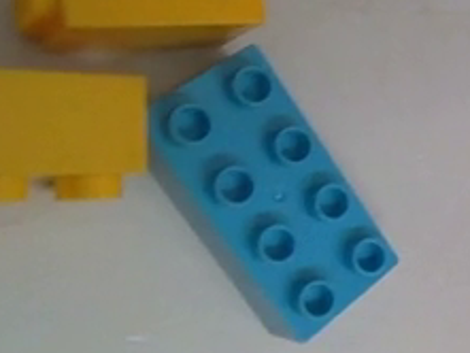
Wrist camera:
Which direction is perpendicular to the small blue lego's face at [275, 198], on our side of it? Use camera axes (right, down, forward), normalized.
x=0.30, y=-0.02, z=-0.95

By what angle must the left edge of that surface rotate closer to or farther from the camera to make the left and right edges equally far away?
Turn it 20° farther from the camera

